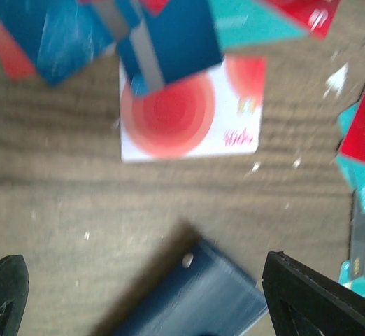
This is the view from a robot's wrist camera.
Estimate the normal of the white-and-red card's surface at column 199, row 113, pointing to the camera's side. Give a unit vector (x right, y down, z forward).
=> [0.42, 0.24, -0.88]
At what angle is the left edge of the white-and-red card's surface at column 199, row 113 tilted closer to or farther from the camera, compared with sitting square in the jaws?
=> 17 degrees closer.
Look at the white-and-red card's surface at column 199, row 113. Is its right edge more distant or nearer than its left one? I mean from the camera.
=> More distant.
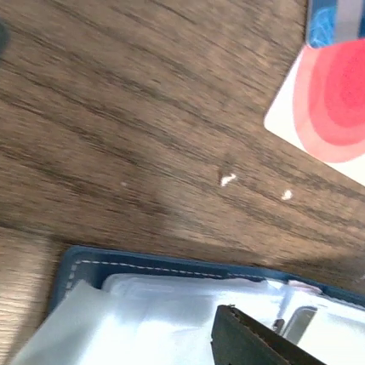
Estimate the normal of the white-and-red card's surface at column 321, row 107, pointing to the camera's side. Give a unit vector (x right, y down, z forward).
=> [0.49, 0.30, -0.82]
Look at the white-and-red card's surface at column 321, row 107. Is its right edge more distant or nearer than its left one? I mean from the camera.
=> More distant.
